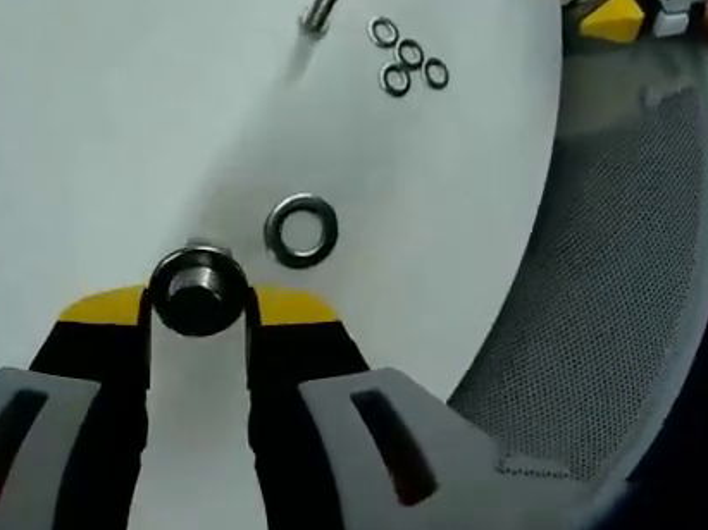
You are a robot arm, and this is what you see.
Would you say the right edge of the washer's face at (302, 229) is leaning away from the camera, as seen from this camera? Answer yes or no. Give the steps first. Normal (right, down, forward): (0.37, 0.17, -0.92)
Result: Yes.
